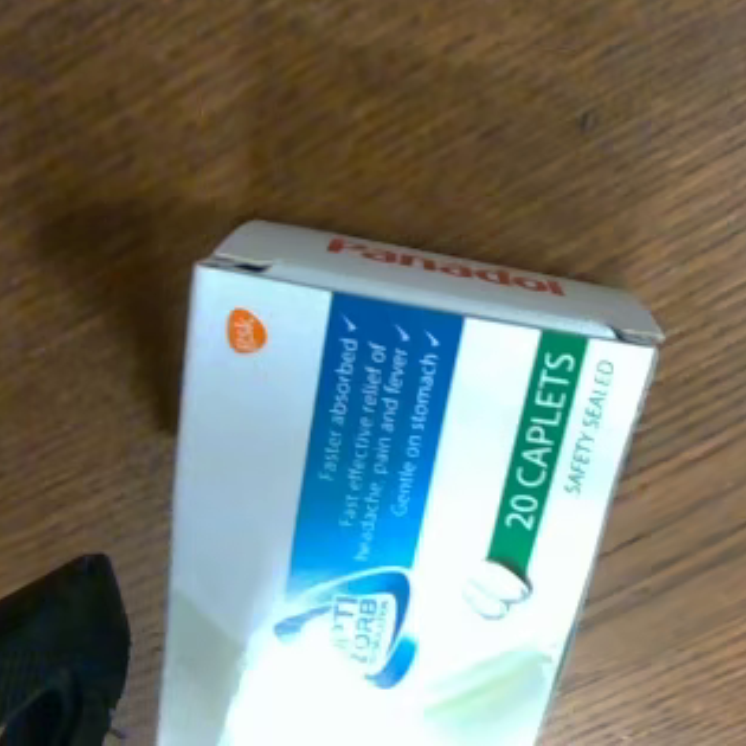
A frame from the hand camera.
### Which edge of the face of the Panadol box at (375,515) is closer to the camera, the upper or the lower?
the upper edge

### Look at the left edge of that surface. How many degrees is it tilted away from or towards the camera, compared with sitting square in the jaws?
4 deg towards the camera

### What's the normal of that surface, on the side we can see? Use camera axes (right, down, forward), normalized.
(-0.09, 0.37, -0.93)

